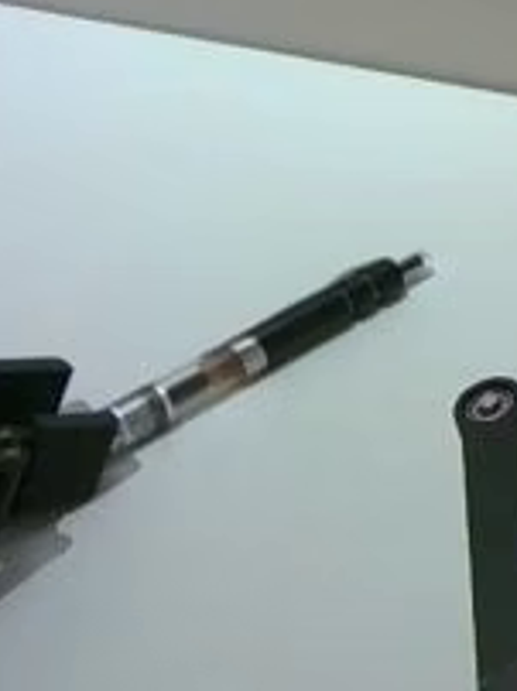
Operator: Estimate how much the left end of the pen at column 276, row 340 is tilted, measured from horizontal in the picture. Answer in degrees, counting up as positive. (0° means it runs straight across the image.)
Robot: -29
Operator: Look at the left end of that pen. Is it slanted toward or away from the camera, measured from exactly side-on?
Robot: toward the camera
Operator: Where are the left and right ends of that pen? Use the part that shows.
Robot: column 107, row 434 and column 425, row 257
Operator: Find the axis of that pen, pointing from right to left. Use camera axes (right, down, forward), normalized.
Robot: (-0.82, 0.44, -0.37)
